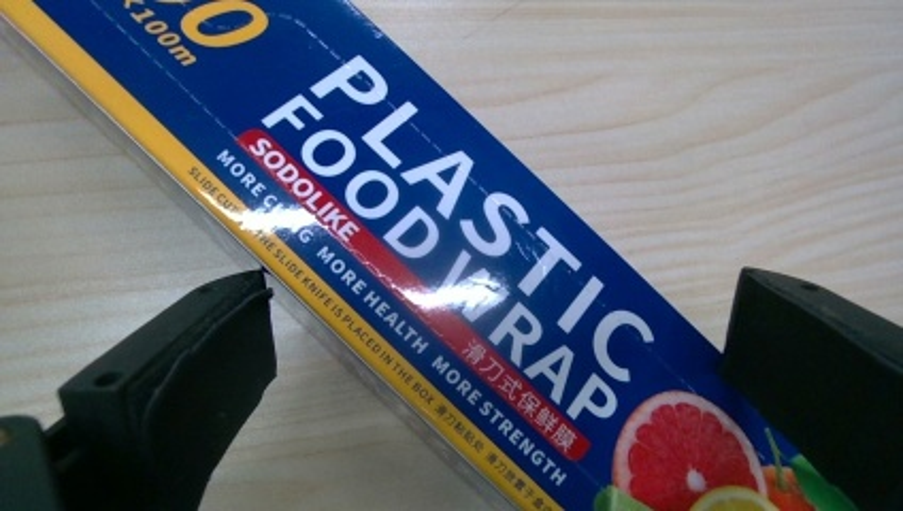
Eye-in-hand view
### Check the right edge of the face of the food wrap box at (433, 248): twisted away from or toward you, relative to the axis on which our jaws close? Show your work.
Normal (right, down, forward): (0.24, -0.26, -0.94)
Line between the fingertips: (1.00, 0.01, 0.00)
Result: Away from me.

